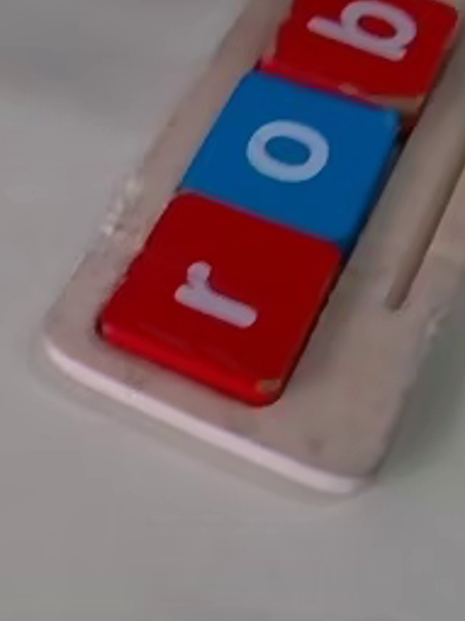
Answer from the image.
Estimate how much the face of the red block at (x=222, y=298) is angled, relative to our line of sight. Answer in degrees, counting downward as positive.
-28
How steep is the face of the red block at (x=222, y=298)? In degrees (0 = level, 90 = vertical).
2°
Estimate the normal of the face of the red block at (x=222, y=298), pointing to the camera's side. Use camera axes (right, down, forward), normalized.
[0.03, -0.46, -0.89]
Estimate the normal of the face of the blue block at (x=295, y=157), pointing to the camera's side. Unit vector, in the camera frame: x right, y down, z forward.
[0.07, -0.46, -0.88]
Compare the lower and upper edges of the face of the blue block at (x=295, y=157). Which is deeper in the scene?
upper
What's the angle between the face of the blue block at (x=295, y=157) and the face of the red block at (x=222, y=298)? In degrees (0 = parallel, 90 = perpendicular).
3°
